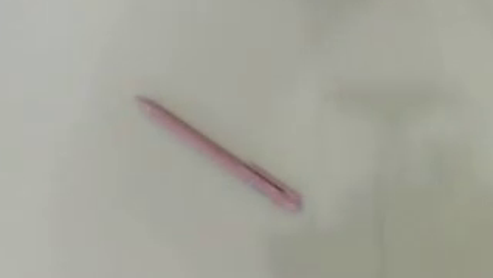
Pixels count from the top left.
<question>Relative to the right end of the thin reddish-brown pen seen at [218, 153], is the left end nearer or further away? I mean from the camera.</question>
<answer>further away</answer>
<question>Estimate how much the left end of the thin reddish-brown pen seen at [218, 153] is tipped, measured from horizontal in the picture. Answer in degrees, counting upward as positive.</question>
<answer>33</answer>
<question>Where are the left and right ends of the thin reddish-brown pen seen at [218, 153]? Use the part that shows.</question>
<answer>[135, 99] and [302, 206]</answer>
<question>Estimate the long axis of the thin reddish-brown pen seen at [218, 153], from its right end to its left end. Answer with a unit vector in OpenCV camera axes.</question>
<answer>(-0.82, -0.51, 0.27)</answer>
